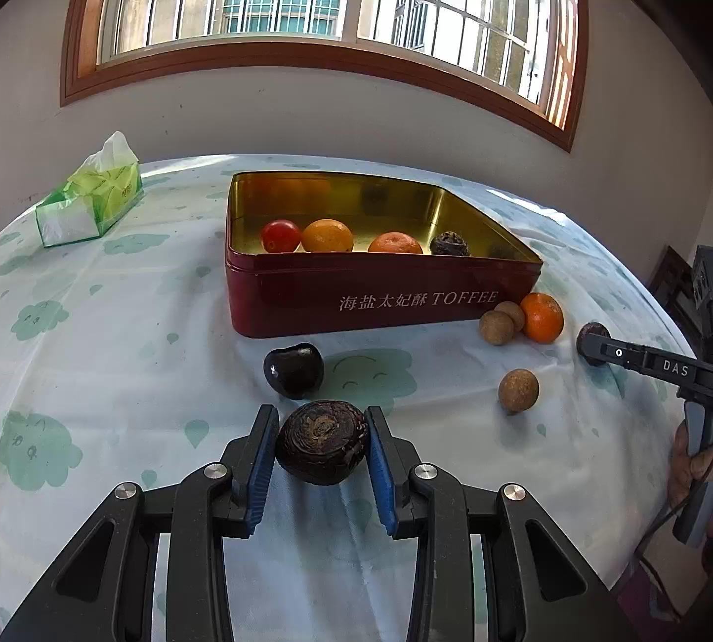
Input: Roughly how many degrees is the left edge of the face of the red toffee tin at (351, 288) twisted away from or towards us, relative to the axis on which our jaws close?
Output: towards us by 13 degrees
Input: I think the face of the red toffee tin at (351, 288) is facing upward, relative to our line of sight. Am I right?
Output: nope
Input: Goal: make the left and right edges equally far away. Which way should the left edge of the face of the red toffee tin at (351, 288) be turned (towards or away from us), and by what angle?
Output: turn it away from us by 21 degrees
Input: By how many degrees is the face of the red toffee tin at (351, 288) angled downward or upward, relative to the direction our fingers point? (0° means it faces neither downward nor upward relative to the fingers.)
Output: downward by 27 degrees
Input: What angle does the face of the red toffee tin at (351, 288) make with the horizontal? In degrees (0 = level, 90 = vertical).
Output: 87 degrees
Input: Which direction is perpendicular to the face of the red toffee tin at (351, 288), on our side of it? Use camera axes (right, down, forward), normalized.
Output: x=0.31, y=0.63, z=-0.71
